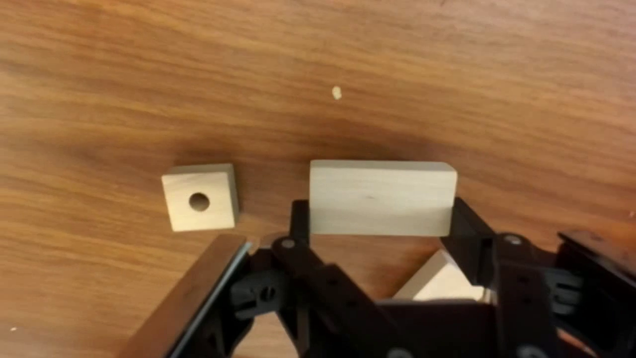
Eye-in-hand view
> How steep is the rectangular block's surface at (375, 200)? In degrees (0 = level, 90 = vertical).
5°.
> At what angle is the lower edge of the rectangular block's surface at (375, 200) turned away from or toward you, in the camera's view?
17° away from me.
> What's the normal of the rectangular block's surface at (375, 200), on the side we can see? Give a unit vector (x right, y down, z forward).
(-0.03, 0.24, -0.97)
